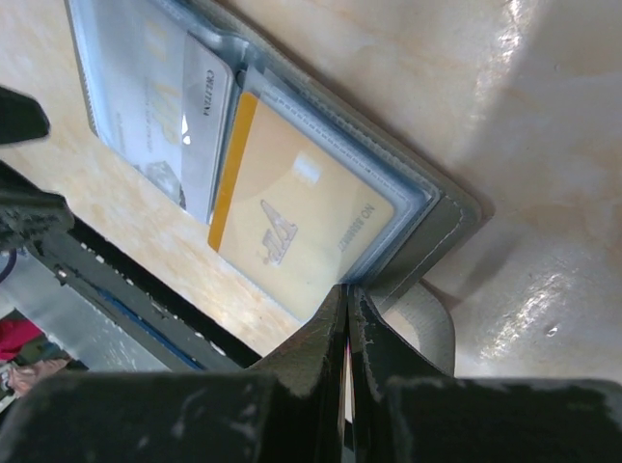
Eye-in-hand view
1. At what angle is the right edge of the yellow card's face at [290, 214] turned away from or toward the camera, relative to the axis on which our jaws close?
toward by 30°
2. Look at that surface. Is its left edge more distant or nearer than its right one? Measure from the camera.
more distant
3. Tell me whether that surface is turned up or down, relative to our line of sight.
down
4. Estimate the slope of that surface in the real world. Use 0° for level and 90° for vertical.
2°
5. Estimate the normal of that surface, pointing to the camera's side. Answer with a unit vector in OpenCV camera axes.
(-0.57, 0.55, -0.61)
